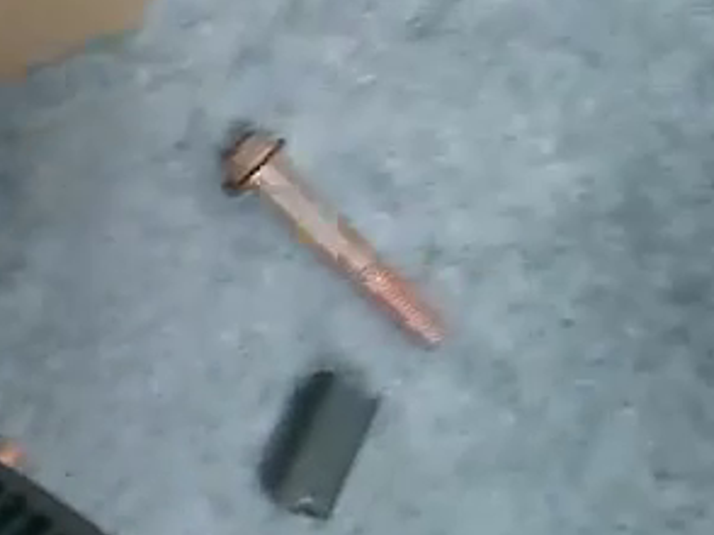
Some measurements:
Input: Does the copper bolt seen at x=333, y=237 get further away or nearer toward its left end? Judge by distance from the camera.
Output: nearer
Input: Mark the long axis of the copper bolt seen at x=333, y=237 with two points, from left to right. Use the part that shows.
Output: x=231, y=139 and x=441, y=341
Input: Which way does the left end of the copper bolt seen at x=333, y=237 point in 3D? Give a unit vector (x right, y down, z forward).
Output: [-0.67, -0.69, -0.25]
